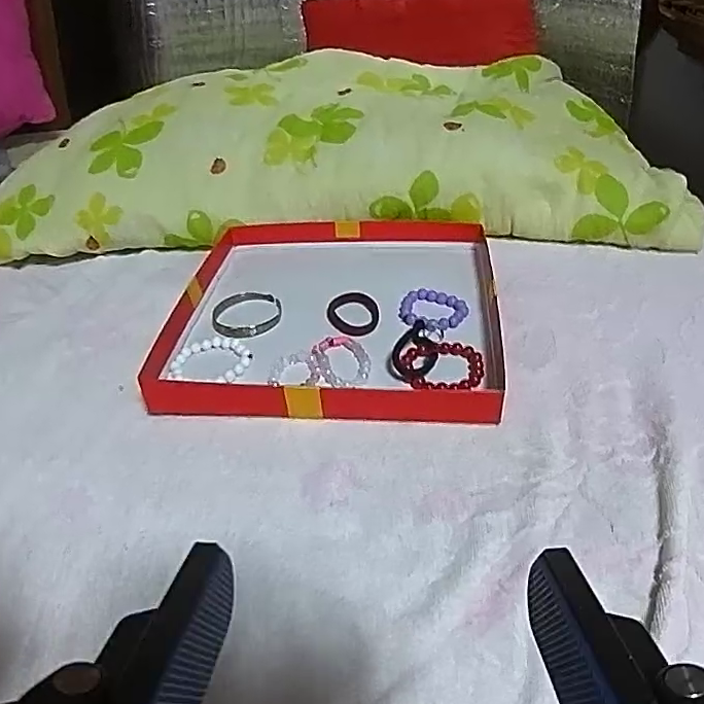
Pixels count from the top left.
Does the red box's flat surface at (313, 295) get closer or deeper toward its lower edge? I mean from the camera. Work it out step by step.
Normal (right, down, forward): (-0.05, -0.80, -0.60)
Result: Closer.
